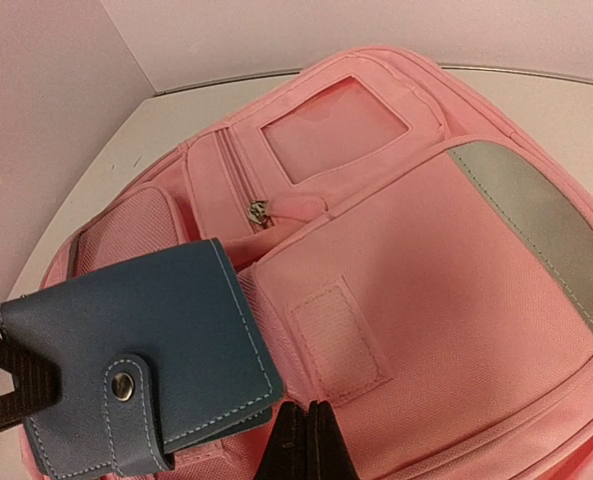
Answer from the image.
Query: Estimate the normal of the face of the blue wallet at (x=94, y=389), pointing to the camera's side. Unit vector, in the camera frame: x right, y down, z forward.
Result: [-0.02, -0.36, -0.93]
